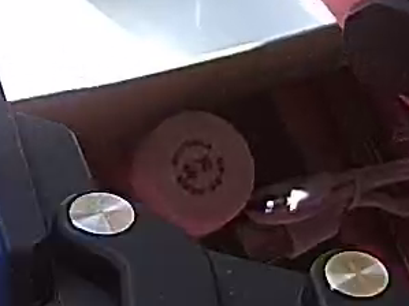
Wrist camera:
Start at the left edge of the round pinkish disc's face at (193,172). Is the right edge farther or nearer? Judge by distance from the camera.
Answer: farther
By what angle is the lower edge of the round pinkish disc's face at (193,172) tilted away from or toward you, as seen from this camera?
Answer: 18° toward me
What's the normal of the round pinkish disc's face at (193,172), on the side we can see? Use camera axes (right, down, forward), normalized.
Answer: [0.42, -0.30, -0.85]
